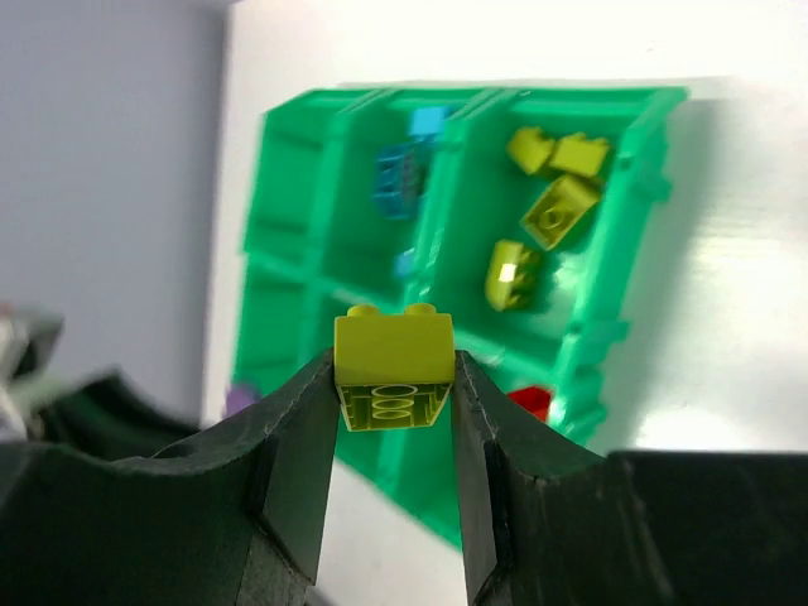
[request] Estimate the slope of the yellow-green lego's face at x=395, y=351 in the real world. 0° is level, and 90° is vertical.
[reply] 51 degrees.
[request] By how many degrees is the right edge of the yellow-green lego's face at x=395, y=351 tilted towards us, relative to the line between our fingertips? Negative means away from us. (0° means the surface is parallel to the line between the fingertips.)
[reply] -6
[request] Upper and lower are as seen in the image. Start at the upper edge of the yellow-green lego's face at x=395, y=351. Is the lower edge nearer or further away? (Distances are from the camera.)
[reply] Nearer.
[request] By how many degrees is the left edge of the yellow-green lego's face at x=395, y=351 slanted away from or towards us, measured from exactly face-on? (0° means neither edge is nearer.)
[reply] Towards us by 4 degrees.
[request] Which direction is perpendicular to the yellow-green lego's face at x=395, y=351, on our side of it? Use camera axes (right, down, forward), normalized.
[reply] [0.08, -0.32, -0.94]
